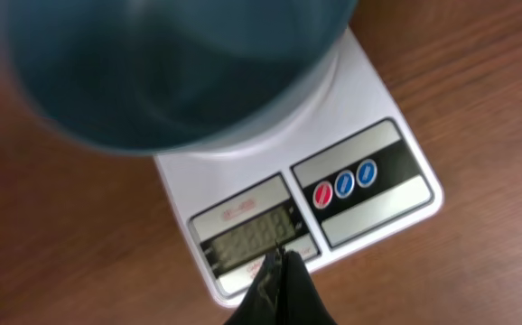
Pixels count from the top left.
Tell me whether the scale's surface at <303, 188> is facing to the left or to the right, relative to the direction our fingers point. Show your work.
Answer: Normal (right, down, forward): x=-0.24, y=-0.07, z=-0.97
Fingers: x=0.09, y=-0.44, z=0.89
Result: Left.
